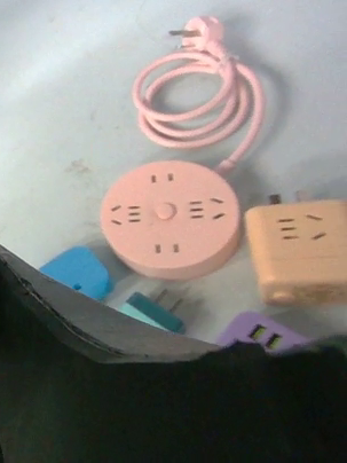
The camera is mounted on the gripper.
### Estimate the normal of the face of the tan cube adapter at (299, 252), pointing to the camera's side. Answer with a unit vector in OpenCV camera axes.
x=-0.09, y=-0.41, z=-0.91

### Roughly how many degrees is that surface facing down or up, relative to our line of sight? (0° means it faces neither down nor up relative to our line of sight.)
23 deg up

